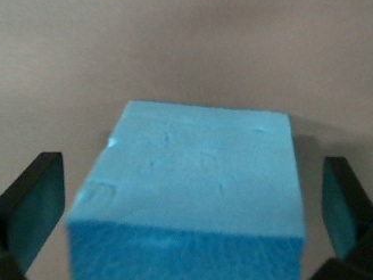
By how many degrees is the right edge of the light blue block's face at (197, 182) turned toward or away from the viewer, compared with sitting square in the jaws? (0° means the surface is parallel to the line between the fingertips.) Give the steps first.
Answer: Normal (right, down, forward): x=0.03, y=-0.80, z=-0.60
Line between the fingertips: x=1.00, y=-0.01, z=-0.09
Result: Away by 5 degrees.
